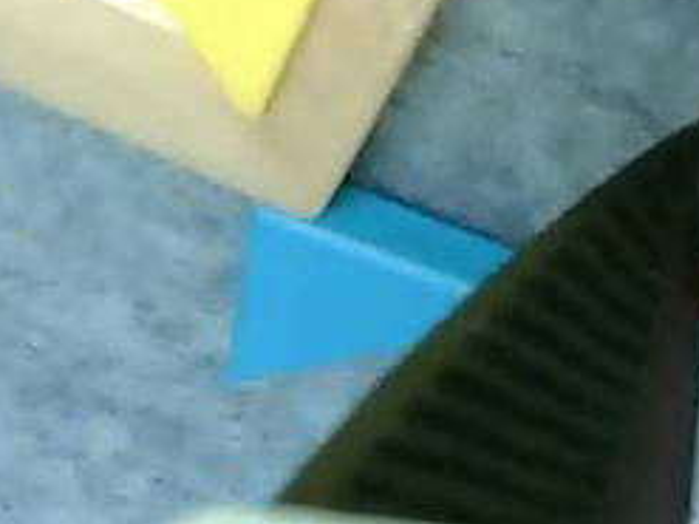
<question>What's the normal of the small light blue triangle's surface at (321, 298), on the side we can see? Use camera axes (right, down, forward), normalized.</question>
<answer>x=-0.43, y=0.67, z=-0.61</answer>
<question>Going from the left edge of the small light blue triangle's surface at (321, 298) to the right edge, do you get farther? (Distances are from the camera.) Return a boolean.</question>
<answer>False</answer>
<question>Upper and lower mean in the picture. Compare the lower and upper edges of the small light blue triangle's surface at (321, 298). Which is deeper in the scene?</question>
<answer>Lower</answer>
